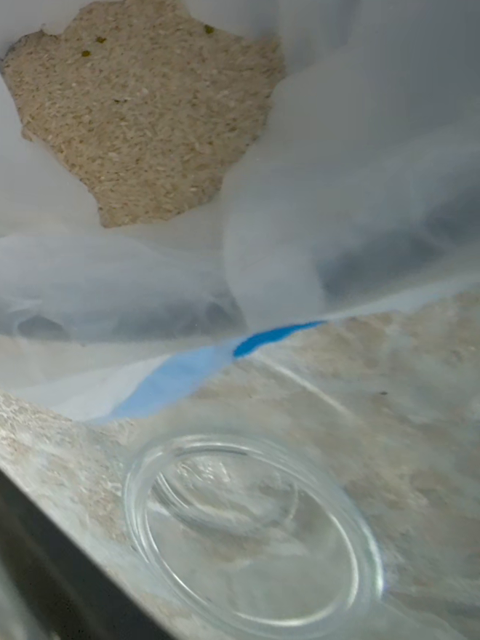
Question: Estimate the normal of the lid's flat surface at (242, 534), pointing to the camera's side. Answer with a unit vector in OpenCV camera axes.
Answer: x=0.12, y=0.04, z=-0.99

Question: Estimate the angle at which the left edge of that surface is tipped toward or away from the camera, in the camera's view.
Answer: toward by 4°

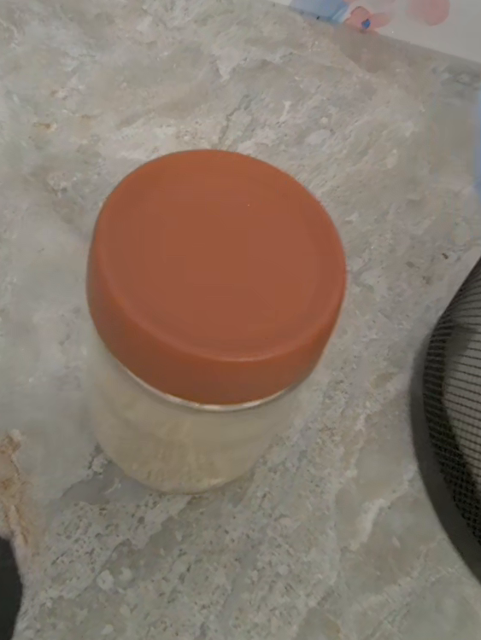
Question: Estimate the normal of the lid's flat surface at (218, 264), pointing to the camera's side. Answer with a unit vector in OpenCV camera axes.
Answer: x=0.14, y=-0.44, z=-0.89

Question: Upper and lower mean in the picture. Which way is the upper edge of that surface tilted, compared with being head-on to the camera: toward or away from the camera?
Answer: away

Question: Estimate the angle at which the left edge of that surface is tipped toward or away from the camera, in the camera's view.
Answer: toward by 7°

